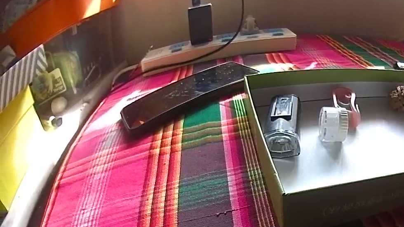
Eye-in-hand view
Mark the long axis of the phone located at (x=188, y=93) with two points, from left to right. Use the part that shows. (x=123, y=125) and (x=257, y=69)
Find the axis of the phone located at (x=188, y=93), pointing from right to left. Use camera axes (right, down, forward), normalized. x=-0.89, y=0.36, z=-0.28
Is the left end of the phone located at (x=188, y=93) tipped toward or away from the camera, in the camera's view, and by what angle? 16° toward
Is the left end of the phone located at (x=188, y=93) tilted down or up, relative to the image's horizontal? Down
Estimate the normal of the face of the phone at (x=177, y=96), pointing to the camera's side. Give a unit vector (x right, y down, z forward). x=-0.21, y=-0.86, z=-0.47
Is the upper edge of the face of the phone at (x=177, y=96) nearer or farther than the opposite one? Farther
